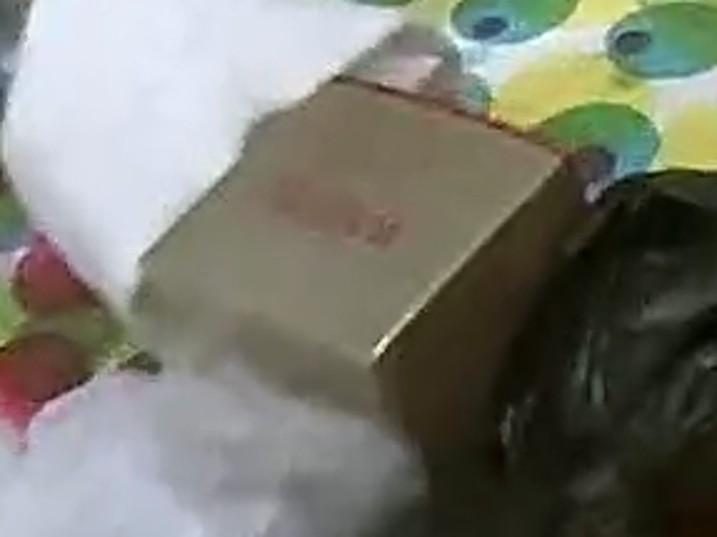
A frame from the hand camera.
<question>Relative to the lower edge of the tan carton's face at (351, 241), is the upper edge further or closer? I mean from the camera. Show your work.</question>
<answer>Normal (right, down, forward): x=-0.27, y=-0.67, z=-0.69
Result: Further.</answer>
